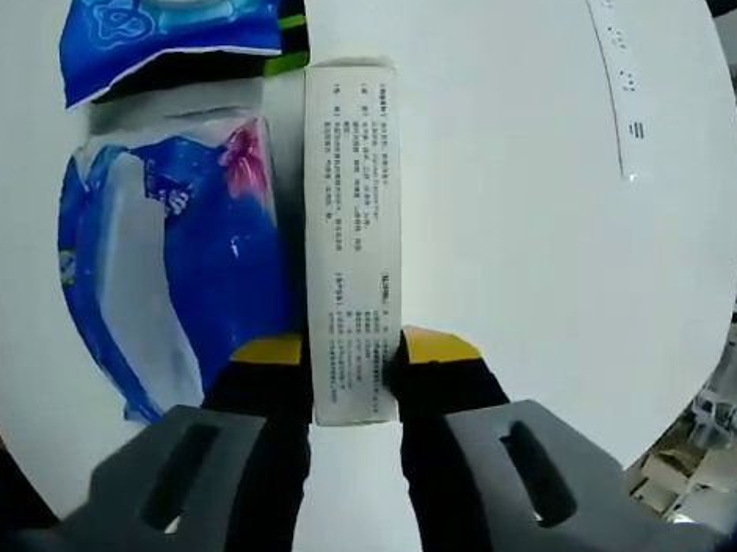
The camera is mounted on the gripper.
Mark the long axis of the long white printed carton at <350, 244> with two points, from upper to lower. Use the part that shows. <350, 61> and <350, 426>
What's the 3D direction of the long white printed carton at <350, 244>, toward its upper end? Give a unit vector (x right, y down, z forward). (0.01, -0.97, -0.25)
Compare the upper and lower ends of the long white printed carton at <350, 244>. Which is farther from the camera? The lower end.
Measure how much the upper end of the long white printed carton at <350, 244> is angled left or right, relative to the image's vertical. 0°.
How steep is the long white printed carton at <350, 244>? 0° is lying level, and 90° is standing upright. 0°.
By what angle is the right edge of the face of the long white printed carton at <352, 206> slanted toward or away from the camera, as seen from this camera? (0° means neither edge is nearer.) 3° away from the camera.
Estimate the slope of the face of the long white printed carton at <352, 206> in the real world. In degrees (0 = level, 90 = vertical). 7°.
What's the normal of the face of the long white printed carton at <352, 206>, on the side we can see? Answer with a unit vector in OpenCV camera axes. (0.10, 0.27, -0.96)
